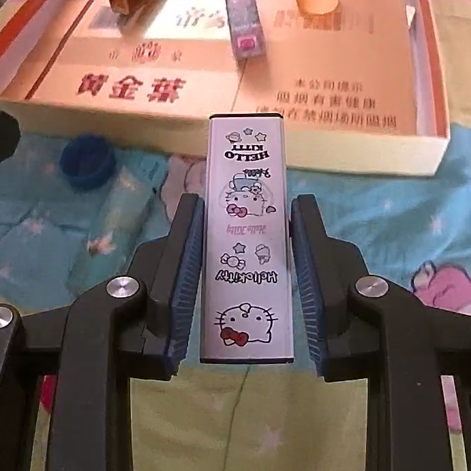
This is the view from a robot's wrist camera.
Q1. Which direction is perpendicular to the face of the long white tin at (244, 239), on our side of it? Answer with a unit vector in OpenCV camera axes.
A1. (-0.09, -0.30, -0.95)

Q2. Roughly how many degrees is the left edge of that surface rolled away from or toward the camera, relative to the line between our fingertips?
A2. Away from the camera by 3°.

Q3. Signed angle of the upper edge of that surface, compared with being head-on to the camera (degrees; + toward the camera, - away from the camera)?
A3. -17

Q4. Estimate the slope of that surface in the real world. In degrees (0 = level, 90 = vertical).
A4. 8°.

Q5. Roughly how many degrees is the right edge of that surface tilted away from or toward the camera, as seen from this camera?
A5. Toward the camera by 4°.

